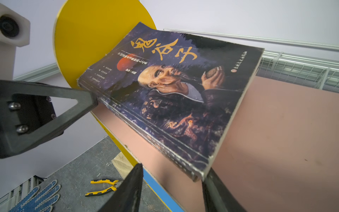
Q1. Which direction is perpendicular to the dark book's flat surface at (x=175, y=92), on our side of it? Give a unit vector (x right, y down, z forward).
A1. (-0.23, -0.59, -0.78)

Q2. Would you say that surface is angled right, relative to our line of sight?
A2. no

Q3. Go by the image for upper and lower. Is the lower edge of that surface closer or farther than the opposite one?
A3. closer

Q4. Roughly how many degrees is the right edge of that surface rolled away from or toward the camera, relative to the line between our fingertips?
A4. toward by 13 degrees

